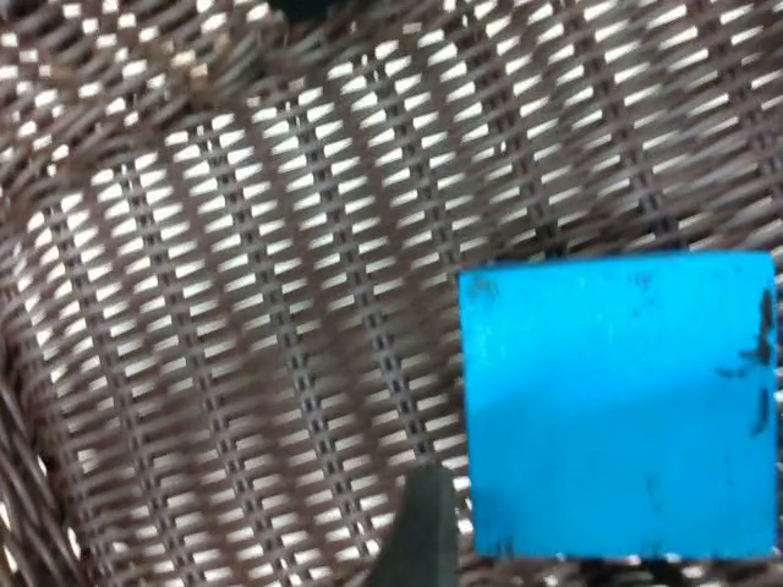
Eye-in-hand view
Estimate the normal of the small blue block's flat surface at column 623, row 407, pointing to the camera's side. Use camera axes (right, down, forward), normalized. [-0.19, 0.00, -0.98]
